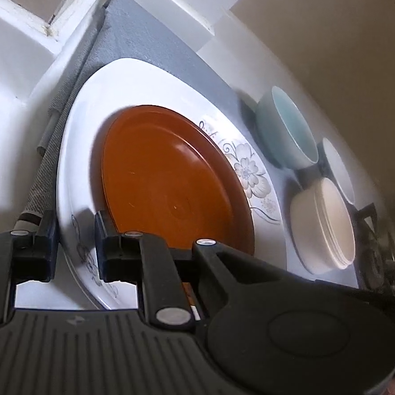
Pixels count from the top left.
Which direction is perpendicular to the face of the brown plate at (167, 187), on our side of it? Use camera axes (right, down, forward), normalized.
[0.73, -0.27, -0.63]
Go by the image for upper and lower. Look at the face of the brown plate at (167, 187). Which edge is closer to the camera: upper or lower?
lower
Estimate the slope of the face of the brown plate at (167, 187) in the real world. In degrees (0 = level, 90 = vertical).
7°
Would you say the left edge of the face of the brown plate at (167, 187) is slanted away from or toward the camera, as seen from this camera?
toward
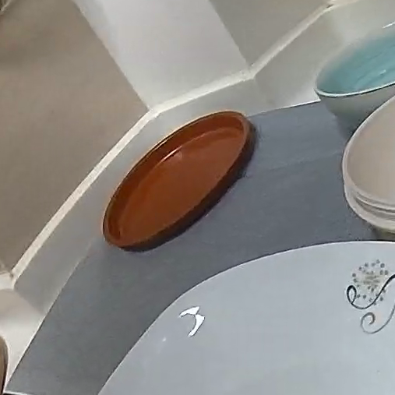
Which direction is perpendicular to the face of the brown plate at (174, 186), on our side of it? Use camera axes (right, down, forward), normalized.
[-0.59, -0.67, -0.46]
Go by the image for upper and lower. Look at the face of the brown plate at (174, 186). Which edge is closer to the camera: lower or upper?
lower
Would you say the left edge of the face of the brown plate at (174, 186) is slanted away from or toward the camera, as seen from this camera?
away
